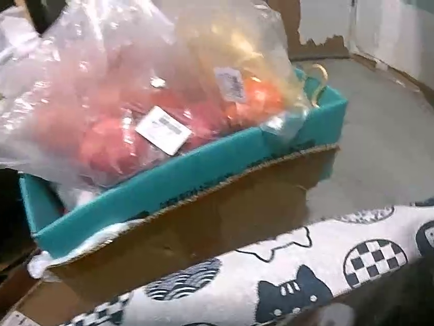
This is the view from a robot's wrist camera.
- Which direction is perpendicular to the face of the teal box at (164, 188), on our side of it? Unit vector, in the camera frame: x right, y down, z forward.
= (0.46, 0.50, -0.73)
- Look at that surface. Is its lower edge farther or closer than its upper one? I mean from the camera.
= Farther.
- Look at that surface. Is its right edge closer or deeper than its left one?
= Deeper.
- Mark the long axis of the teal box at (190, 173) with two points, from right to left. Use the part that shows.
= (353, 125) and (40, 252)
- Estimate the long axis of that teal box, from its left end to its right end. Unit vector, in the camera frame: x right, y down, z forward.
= (0.88, -0.34, 0.34)
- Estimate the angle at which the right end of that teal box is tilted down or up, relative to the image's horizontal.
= Up by 22 degrees.
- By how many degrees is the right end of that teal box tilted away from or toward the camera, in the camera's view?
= Away from the camera by 20 degrees.
